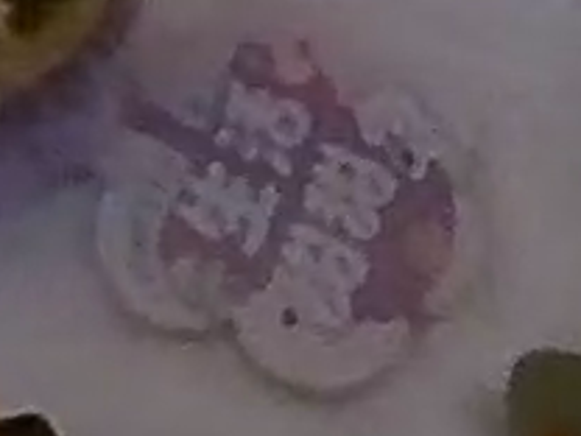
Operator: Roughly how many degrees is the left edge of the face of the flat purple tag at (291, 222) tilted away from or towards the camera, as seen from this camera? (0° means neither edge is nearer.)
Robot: 19° towards
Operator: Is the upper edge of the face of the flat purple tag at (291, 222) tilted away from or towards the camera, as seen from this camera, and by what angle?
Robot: 28° away
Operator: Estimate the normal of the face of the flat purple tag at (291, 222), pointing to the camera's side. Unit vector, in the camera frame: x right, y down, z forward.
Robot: x=0.29, y=-0.46, z=-0.84
